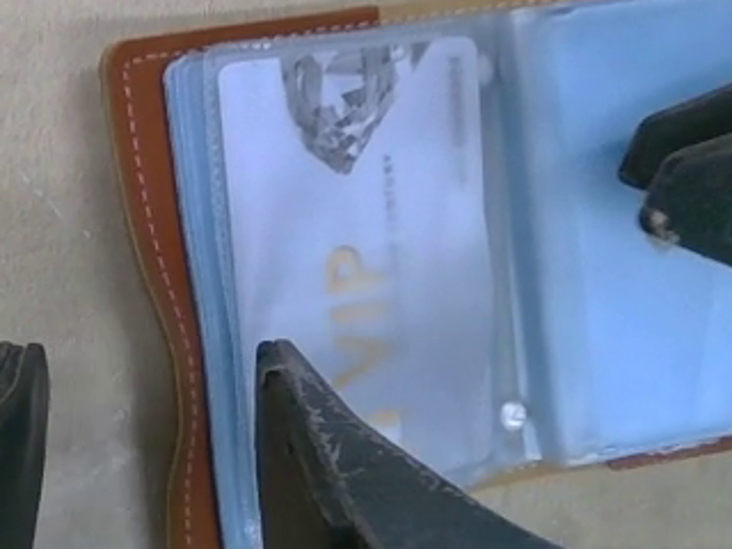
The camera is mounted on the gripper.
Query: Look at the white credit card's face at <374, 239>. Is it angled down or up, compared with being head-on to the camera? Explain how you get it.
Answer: Normal (right, down, forward): (0.50, 0.20, -0.84)
Result: Down.
